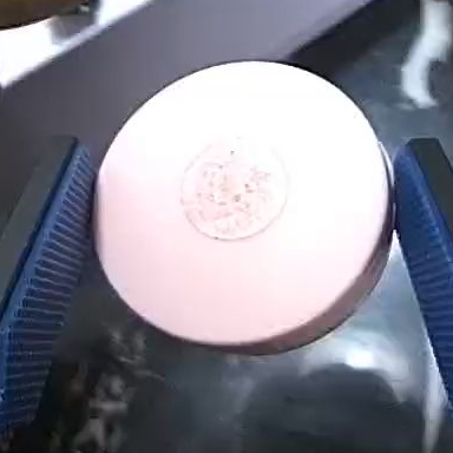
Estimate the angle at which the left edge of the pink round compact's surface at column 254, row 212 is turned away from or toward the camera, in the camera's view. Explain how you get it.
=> Normal (right, down, forward): (-0.25, -0.26, -0.93)
Result: Away from the camera by 13 degrees
